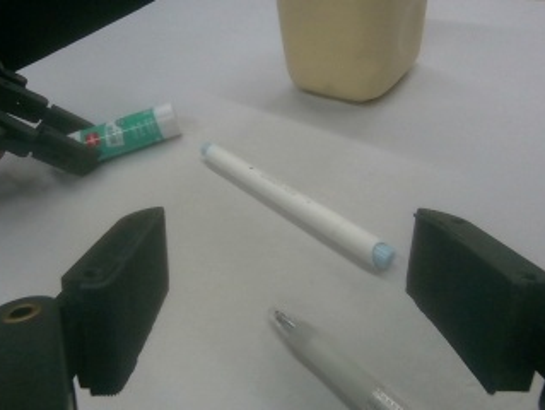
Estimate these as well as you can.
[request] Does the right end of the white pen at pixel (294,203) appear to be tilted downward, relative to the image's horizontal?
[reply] yes
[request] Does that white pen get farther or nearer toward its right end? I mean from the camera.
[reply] nearer
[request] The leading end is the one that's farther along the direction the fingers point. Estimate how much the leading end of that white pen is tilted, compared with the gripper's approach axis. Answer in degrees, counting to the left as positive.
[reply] 43
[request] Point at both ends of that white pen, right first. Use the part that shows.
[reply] (391,261) and (202,147)
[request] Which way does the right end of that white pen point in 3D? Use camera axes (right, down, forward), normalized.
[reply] (0.69, 0.44, -0.57)
